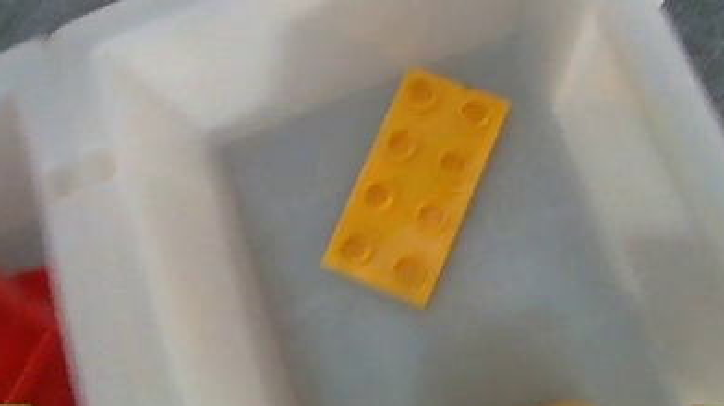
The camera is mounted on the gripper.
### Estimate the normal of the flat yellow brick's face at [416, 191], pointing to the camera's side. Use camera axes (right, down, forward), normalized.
[-0.10, -0.17, -0.98]

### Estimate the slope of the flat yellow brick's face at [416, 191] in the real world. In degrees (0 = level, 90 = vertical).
4 degrees

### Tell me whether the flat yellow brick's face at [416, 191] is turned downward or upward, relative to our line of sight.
up

